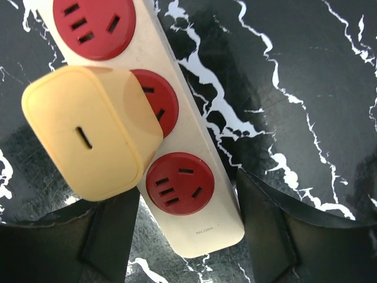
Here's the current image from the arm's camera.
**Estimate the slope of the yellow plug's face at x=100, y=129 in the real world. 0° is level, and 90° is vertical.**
6°

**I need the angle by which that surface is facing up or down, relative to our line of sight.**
Down by 15°

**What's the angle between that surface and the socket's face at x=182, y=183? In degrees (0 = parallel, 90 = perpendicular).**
5°

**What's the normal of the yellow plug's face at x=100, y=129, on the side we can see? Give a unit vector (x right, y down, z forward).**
x=0.05, y=0.29, z=-0.96

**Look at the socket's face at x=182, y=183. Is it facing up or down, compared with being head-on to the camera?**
Down

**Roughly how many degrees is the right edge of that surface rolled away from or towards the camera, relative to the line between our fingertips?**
Towards the camera by 2°

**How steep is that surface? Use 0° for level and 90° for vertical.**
1°

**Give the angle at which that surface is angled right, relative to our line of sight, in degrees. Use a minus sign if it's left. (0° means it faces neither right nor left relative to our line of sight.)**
-4

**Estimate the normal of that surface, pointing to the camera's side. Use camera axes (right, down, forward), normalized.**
x=-0.04, y=0.30, z=-0.95

